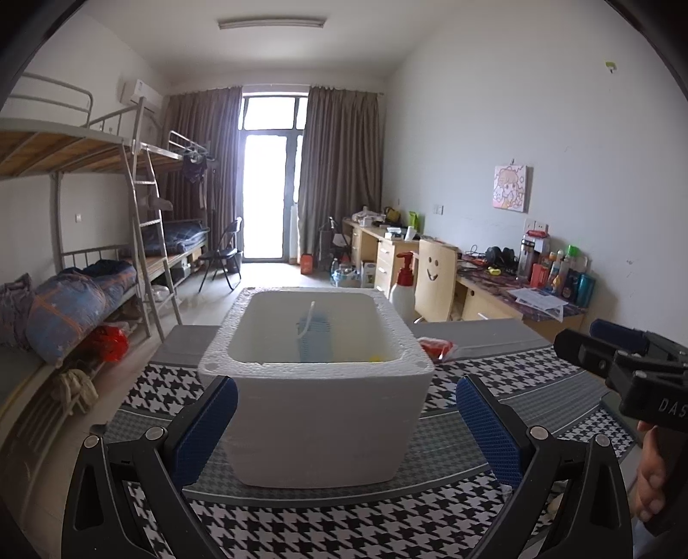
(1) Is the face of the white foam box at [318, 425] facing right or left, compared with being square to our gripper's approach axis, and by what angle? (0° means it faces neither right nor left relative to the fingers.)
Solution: 8° right.
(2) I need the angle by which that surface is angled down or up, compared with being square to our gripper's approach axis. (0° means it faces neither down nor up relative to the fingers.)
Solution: 8° down.
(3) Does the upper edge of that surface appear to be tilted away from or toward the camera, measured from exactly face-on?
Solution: Toward the camera.
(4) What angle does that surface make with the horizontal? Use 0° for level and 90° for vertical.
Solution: 89°.
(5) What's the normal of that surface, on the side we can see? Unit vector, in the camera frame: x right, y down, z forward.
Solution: [0.14, 0.31, -0.94]
